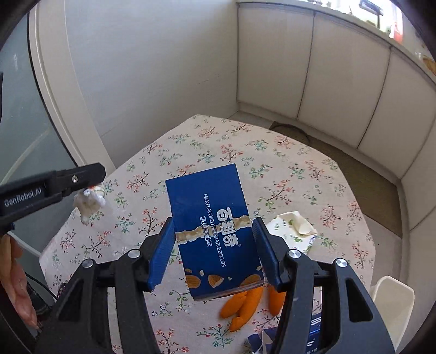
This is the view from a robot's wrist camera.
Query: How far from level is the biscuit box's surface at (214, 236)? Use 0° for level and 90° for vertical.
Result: 22°
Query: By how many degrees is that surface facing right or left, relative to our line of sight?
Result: 1° left
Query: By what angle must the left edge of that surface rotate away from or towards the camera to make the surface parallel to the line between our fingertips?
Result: turn it 1° towards the camera
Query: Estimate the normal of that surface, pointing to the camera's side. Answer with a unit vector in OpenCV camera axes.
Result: [0.01, -0.31, -0.95]
